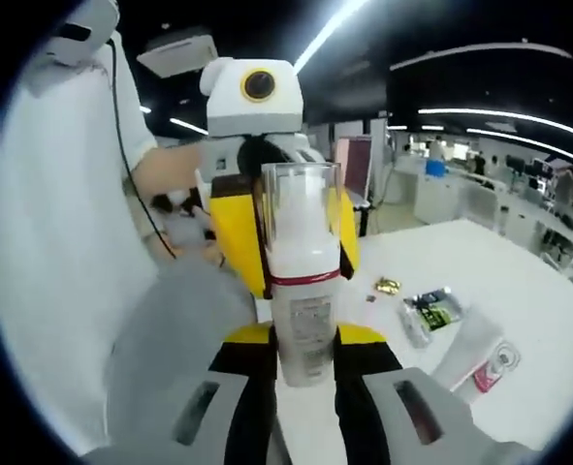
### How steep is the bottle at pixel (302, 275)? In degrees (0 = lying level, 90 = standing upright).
79 degrees

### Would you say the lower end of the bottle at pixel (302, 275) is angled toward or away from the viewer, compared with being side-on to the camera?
away from the viewer

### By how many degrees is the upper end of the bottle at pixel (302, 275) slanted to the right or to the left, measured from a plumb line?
to the right by 1 degree

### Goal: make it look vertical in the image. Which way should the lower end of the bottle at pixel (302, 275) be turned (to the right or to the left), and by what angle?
turn it to the left by 3 degrees

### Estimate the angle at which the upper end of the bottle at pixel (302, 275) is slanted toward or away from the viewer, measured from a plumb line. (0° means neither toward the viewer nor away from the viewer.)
away from the viewer by 11 degrees

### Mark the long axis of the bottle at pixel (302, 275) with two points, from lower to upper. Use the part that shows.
(308, 385) and (298, 162)

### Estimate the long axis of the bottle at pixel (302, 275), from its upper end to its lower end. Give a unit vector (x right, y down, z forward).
x=0.05, y=0.98, z=0.21

